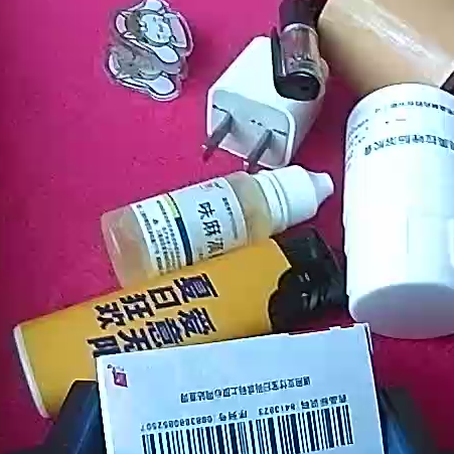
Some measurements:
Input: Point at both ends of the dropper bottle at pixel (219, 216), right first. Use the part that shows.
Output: (332, 182) and (106, 251)
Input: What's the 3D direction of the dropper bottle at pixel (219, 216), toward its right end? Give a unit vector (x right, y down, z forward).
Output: (0.91, -0.28, 0.30)
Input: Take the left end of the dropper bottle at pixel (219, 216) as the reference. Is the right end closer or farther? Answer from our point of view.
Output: farther
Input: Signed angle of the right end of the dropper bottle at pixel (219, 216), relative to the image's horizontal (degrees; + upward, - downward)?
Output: 17
